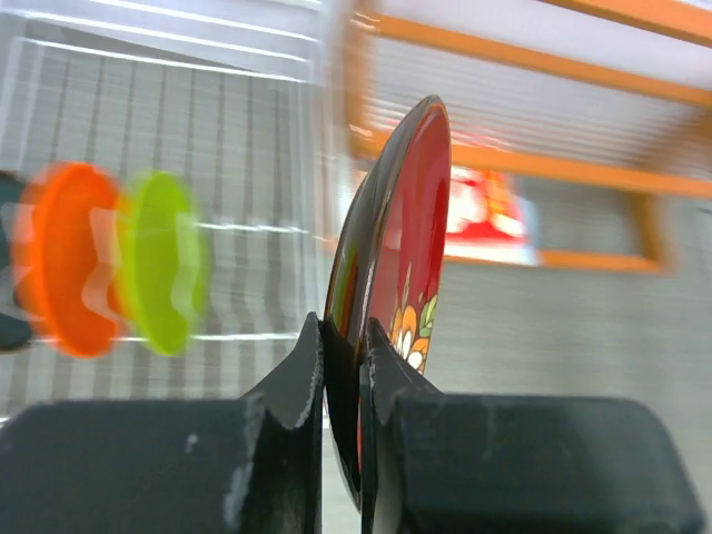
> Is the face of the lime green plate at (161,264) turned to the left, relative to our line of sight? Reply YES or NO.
NO
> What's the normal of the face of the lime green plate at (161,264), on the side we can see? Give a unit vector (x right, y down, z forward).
(1.00, -0.07, -0.01)
